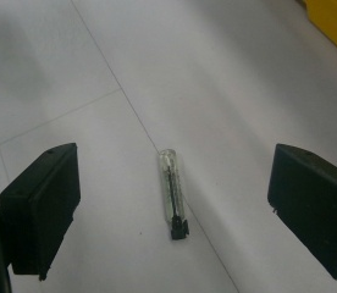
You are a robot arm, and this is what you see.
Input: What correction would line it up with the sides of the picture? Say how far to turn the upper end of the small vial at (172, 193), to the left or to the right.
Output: Turn it to the right by 8°
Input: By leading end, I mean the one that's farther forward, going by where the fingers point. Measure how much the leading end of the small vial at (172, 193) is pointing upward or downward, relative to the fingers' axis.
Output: Upward by 44°
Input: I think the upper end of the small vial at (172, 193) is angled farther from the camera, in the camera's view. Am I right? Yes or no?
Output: Yes
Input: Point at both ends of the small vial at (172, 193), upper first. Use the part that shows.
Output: (166, 149) and (179, 239)
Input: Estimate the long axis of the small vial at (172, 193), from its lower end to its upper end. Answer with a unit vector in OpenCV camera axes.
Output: x=-0.13, y=-0.88, z=0.46
